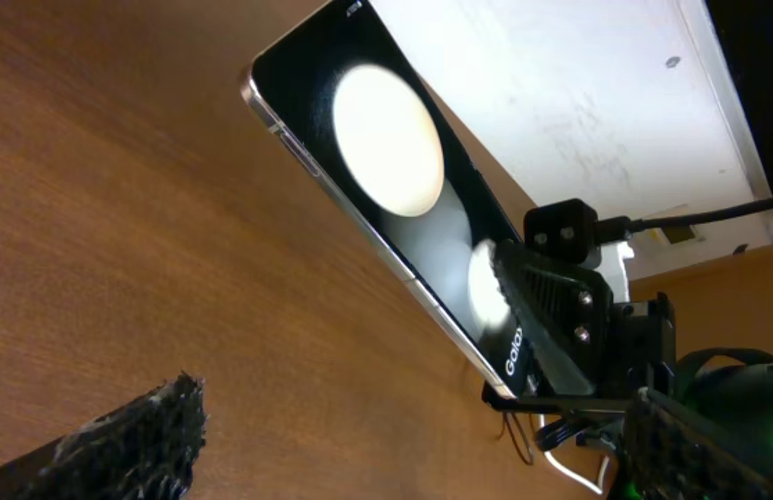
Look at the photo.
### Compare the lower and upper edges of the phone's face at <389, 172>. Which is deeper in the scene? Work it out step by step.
Normal (right, down, forward): x=0.68, y=-0.13, z=-0.73
Result: Upper

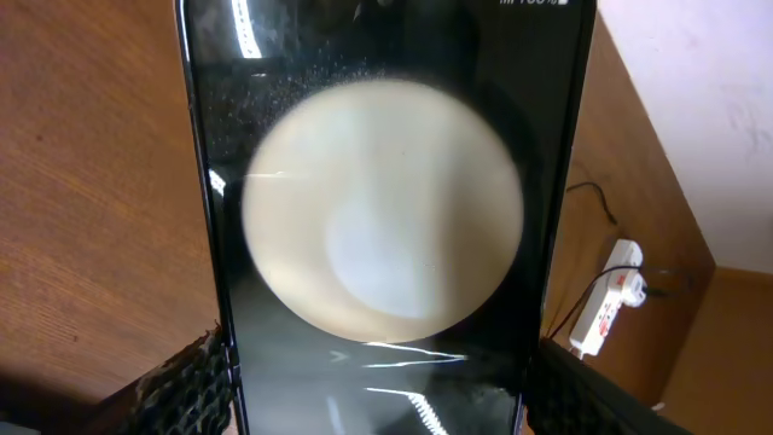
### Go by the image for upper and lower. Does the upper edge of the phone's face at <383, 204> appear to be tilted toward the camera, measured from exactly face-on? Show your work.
Normal (right, down, forward): x=0.05, y=0.25, z=-0.97
Result: Yes

